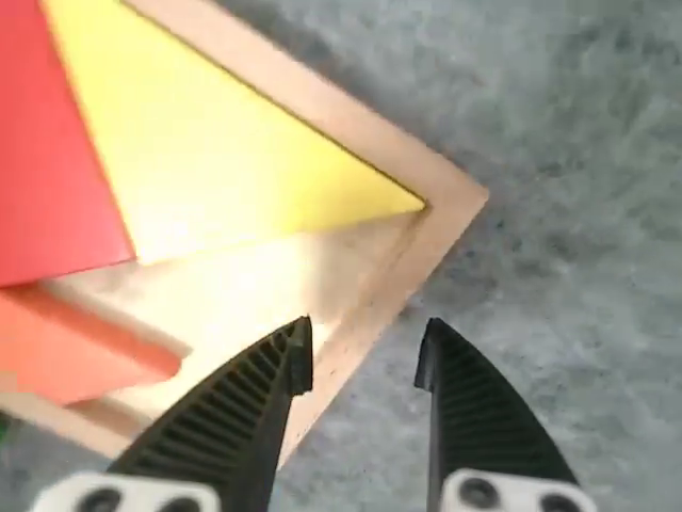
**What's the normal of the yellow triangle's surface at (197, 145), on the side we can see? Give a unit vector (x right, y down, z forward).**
[-0.06, 0.37, -0.93]

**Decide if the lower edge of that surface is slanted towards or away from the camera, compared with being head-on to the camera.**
away

